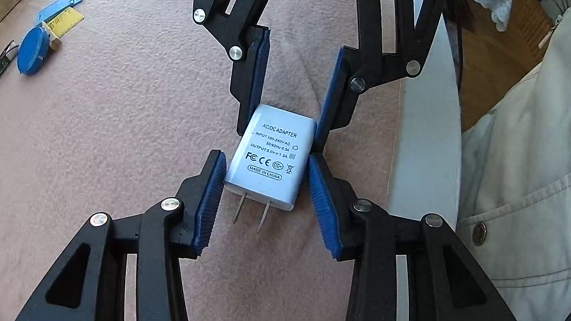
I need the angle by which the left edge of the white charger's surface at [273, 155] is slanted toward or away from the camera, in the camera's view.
Toward by 5°
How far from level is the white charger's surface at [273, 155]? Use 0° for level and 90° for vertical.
3°
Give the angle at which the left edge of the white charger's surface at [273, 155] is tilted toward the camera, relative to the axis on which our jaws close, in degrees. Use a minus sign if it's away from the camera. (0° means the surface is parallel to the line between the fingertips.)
3
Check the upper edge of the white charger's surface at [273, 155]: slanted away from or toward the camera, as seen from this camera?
Away
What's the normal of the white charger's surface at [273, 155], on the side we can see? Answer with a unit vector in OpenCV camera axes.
[0.13, -0.35, -0.93]
